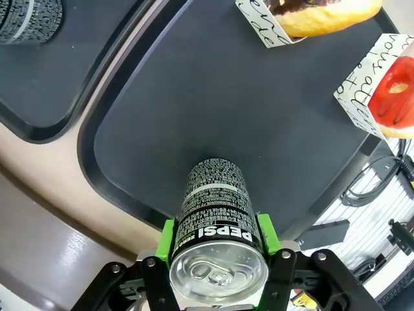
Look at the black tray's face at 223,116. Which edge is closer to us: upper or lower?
The upper edge

